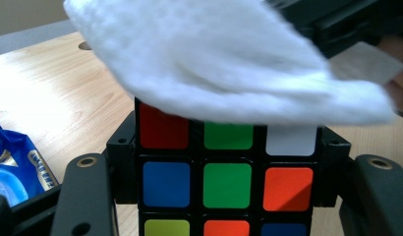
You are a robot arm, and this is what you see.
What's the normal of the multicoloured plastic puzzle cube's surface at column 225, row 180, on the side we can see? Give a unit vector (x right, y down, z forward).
[-0.01, 0.11, -0.99]

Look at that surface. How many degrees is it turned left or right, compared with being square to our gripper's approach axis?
left by 3°

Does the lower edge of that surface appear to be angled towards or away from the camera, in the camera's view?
away

